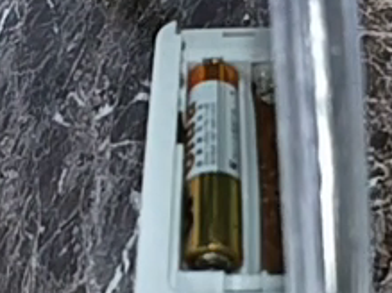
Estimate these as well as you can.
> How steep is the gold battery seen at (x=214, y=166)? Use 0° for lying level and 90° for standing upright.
0°
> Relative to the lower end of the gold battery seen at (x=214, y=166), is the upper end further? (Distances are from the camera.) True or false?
true
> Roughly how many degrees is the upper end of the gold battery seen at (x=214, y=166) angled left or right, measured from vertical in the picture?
1° left
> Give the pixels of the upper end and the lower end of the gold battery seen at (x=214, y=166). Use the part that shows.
(x=212, y=61) and (x=216, y=271)
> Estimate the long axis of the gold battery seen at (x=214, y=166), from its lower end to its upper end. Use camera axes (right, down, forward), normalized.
(0.00, -0.82, 0.57)
